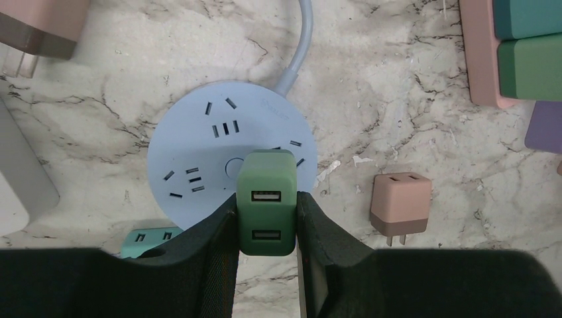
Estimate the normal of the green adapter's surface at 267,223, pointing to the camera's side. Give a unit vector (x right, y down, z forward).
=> (0.03, 0.25, -0.97)
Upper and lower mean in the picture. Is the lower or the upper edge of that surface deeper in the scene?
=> The lower edge.
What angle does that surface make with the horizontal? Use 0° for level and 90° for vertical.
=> 10°.
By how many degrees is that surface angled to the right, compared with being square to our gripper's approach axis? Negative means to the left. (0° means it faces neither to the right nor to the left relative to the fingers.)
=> 2
